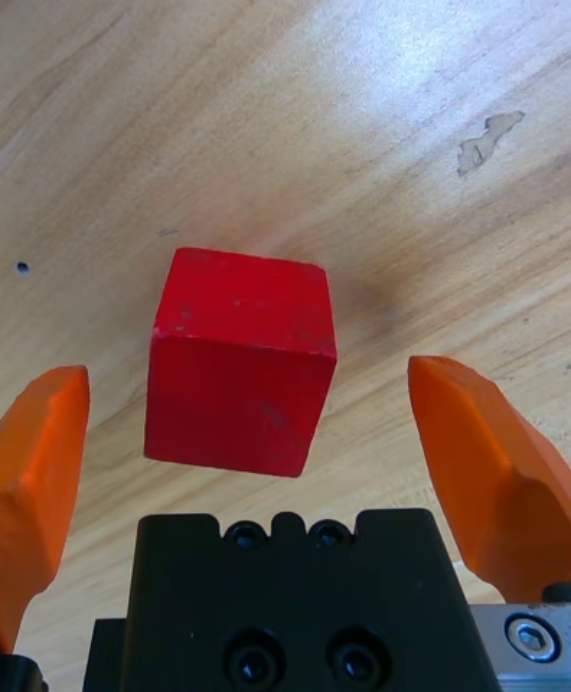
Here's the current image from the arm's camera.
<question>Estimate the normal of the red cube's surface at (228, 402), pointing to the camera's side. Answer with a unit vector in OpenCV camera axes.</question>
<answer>(0.03, 0.58, -0.81)</answer>
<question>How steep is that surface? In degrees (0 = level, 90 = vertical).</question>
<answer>1 degree</answer>
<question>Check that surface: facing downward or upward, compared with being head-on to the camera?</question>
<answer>Down</answer>
